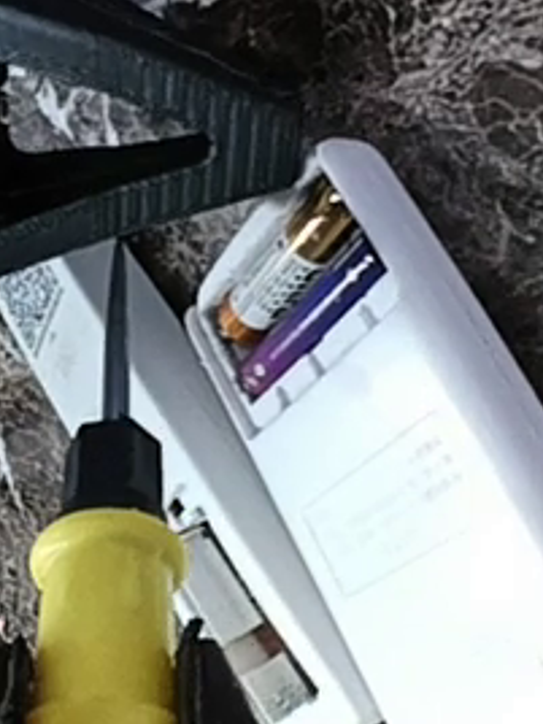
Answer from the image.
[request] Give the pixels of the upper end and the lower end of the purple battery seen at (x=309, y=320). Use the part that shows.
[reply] (x=375, y=250) and (x=243, y=389)
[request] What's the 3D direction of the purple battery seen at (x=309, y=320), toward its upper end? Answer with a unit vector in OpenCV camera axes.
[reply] [0.51, -0.52, -0.68]
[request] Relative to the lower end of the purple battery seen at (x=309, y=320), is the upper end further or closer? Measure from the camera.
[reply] closer
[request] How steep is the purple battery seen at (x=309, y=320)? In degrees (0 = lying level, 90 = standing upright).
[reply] 2°
